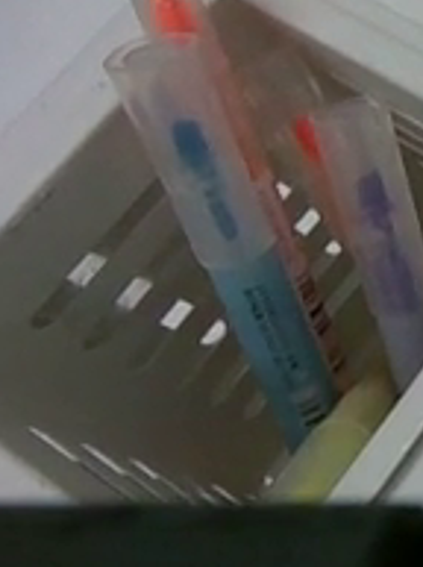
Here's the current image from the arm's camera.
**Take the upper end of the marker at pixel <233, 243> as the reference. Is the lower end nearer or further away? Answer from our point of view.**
Further away.

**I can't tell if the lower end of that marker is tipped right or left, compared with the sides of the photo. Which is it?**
Right.

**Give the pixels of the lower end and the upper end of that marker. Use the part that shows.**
<319, 436> and <144, 40>

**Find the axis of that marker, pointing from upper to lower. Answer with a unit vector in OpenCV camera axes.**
[0.36, 0.84, 0.40]

